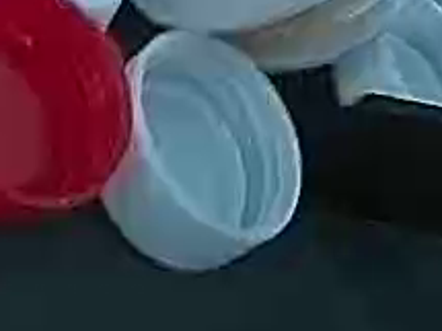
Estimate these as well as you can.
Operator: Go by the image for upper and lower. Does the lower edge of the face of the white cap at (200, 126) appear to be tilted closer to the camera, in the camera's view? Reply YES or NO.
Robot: YES
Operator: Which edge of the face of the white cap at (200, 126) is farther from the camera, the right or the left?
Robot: Right.
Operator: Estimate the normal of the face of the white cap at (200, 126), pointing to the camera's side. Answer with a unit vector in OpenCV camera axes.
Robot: x=0.58, y=-0.32, z=-0.75
